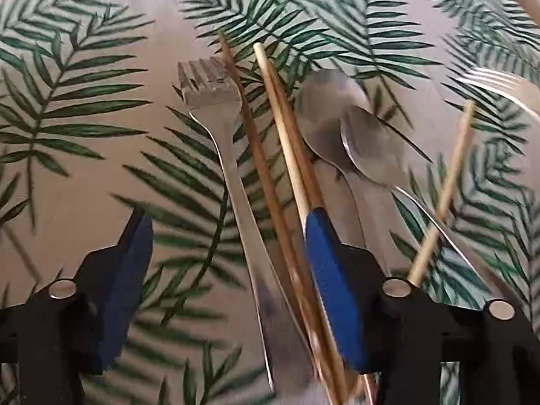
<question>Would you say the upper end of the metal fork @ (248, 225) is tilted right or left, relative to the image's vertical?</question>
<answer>left</answer>
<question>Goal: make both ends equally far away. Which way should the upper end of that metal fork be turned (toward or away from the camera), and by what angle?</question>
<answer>turn it toward the camera by 19°</answer>
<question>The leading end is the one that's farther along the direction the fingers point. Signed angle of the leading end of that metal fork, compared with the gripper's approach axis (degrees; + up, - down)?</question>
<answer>42</answer>
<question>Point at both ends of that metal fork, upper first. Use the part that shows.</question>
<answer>(200, 57) and (297, 391)</answer>
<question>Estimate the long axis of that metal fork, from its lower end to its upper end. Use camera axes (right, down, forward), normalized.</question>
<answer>[-0.29, -0.91, 0.30]</answer>
